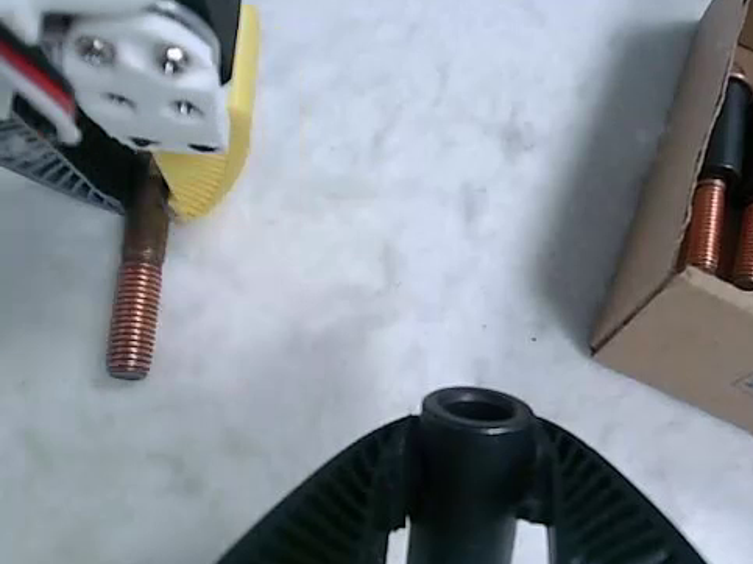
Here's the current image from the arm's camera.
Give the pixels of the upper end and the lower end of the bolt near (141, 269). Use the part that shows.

(157, 158) and (124, 379)

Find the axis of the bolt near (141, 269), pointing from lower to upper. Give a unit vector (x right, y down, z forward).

x=0.02, y=-0.89, z=0.45

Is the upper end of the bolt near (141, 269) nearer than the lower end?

no

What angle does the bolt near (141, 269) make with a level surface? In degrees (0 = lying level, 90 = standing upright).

2 deg

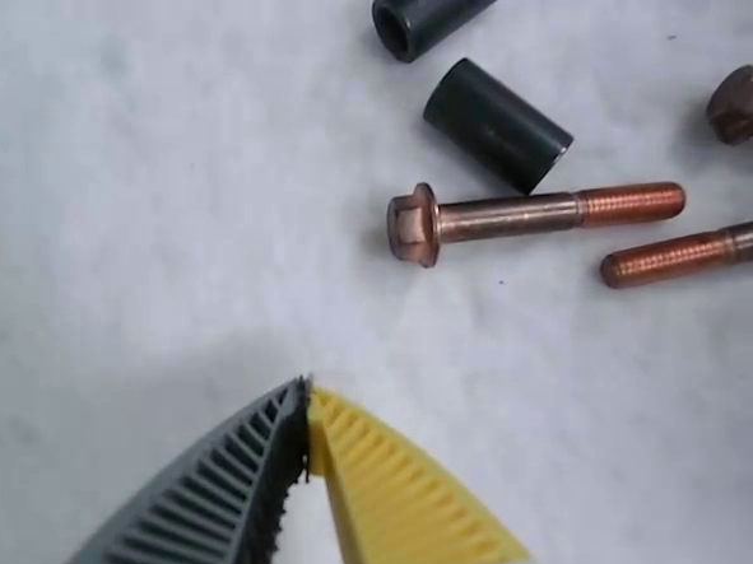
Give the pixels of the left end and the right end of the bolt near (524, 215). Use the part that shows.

(387, 228) and (685, 200)

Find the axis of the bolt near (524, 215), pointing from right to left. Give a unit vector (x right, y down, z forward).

x=-0.98, y=0.10, z=-0.18

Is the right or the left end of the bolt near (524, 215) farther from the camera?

the right end

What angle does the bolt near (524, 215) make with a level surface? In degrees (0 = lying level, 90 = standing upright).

6 deg

